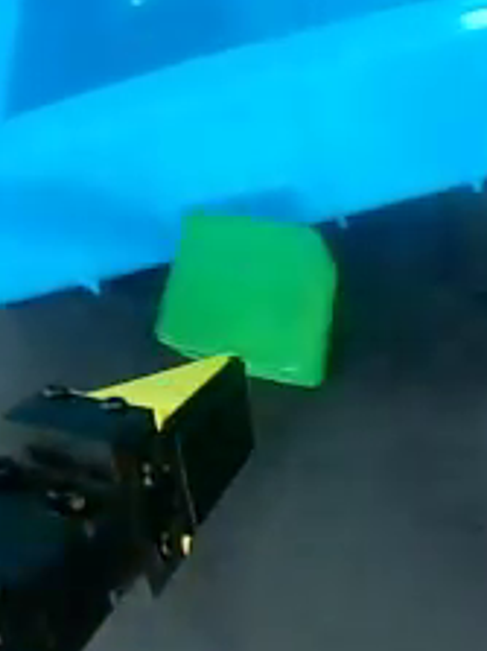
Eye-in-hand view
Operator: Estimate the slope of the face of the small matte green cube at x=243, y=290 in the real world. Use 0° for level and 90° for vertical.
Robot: 5°
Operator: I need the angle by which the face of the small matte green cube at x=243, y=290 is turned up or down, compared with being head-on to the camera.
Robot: Up by 12°
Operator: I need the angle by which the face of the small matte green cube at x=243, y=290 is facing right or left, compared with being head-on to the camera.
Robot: Left by 16°
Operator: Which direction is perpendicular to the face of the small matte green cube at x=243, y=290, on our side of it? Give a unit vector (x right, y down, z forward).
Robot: (-0.28, -0.15, -0.95)
